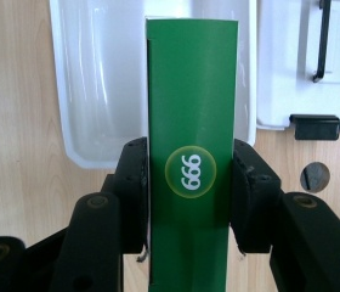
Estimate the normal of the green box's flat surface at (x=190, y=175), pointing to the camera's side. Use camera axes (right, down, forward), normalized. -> (0.00, 0.15, -0.99)
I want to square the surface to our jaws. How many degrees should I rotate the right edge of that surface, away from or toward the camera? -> Turn it away from the camera by 1 degree
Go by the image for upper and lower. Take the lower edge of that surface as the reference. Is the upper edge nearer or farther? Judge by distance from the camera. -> Nearer
